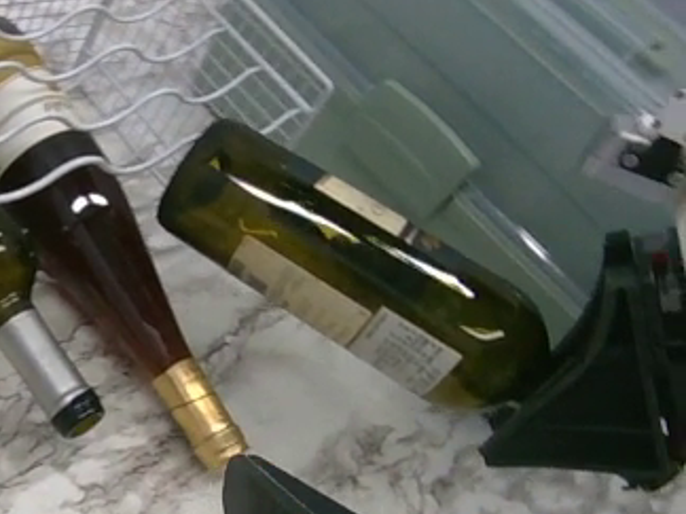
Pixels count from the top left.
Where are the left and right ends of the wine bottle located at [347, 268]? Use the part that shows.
[183, 159] and [530, 390]

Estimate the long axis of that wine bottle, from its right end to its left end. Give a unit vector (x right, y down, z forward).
[-0.81, -0.58, -0.03]

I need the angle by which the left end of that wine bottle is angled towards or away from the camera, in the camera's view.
Towards by 3 deg.

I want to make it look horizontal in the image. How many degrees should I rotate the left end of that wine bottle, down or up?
Turn it down by 34 deg.

